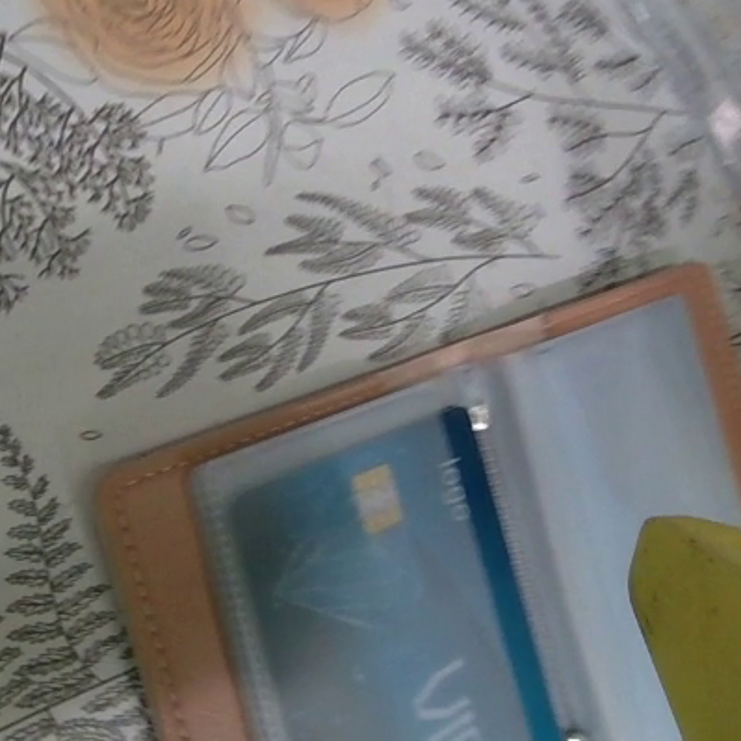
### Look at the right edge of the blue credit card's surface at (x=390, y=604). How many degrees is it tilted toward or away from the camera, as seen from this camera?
33 deg away

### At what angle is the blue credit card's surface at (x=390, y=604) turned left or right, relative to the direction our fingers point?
27 deg right

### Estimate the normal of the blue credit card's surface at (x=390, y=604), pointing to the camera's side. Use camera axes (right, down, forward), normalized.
[0.52, -0.02, -0.86]

